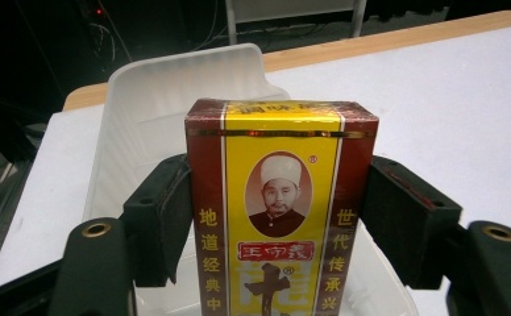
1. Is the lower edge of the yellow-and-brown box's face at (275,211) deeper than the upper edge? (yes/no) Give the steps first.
Normal (right, down, forward): (0.03, 0.32, -0.95)
Result: Yes.
